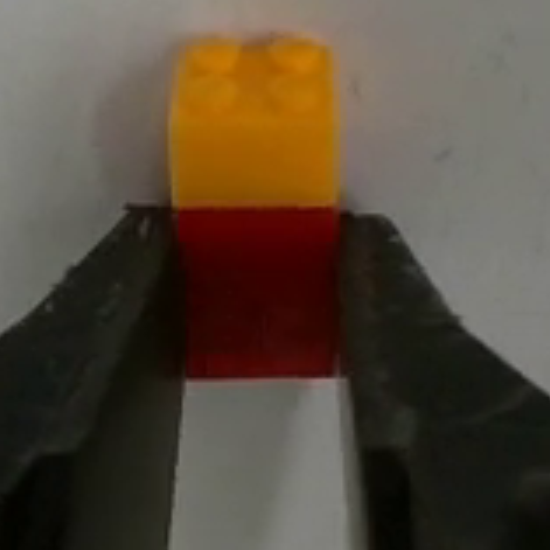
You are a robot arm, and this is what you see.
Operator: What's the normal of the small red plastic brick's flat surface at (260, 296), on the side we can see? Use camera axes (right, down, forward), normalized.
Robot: (0.04, 0.53, -0.85)
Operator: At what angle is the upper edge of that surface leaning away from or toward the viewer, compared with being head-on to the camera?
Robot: 33° toward the viewer
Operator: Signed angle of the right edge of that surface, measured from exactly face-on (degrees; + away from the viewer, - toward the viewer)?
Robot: 2
